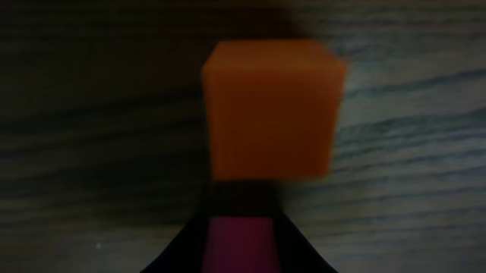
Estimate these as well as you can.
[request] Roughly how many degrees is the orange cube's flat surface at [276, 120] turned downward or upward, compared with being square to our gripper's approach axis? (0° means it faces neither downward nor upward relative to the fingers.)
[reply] down by 3 deg
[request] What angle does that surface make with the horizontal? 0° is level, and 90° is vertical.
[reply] 3 deg
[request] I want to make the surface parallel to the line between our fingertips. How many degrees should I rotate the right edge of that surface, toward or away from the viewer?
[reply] 0 deg
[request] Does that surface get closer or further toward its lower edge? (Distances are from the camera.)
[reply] further
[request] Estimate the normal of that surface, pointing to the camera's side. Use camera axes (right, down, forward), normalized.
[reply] [-0.05, 0.49, -0.87]
